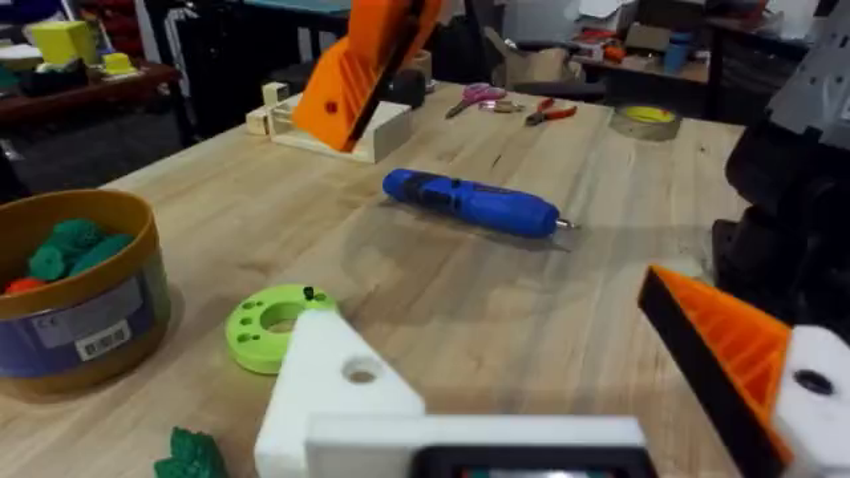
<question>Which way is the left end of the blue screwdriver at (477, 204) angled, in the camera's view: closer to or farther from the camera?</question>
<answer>Farther.</answer>
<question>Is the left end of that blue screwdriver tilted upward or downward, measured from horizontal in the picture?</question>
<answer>Up.</answer>
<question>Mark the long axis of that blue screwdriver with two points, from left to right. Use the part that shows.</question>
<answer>(383, 180) and (574, 229)</answer>
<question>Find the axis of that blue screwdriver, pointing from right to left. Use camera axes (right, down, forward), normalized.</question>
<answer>(-0.87, -0.27, 0.42)</answer>
